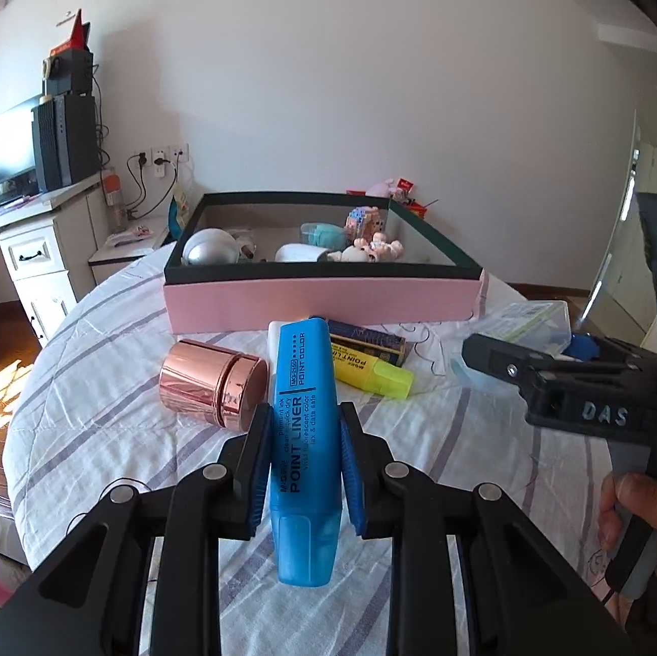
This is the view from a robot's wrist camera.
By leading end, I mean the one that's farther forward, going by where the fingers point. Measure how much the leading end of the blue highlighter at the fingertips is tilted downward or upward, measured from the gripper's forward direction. up by 43 deg
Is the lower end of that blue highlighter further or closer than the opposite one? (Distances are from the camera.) closer
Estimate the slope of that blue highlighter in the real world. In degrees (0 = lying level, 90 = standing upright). 19 deg
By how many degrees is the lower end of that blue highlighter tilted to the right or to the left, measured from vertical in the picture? right by 1 deg
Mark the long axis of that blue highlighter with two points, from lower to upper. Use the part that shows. <307, 587> and <301, 317>
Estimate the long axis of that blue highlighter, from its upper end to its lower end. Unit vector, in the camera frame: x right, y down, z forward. x=0.06, y=0.84, z=-0.54
